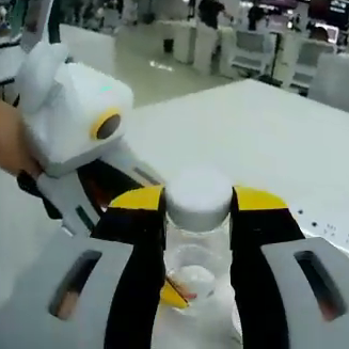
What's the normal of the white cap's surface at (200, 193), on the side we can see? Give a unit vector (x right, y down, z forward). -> x=0.01, y=-0.66, z=-0.75
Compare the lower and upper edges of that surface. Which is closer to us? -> lower
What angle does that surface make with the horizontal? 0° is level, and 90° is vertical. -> 8°
